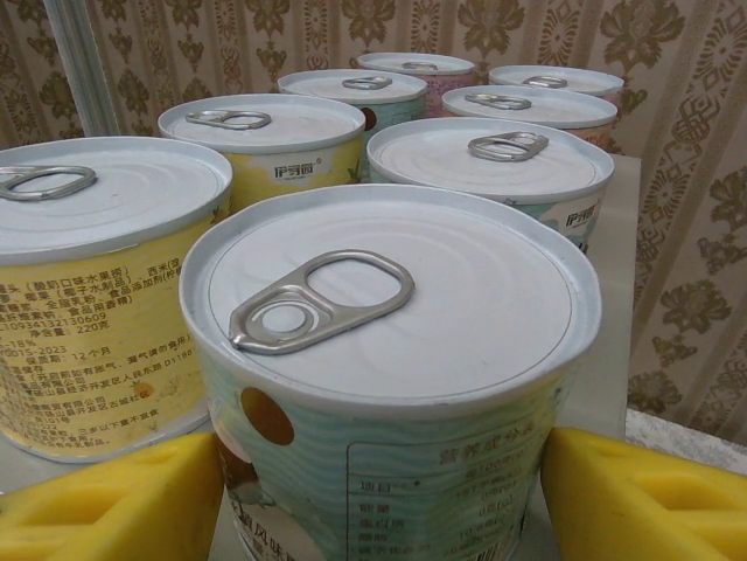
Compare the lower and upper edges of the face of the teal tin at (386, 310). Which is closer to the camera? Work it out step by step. Normal (right, down, forward): x=0.01, y=-0.85, z=-0.53
Result: the lower edge
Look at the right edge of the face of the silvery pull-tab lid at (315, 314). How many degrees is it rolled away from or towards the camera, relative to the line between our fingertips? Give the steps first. Normal (right, down, forward): x=0.01, y=-0.86, z=-0.51
Line between the fingertips: x=1.00, y=-0.02, z=-0.01
Result: 1 degree away from the camera
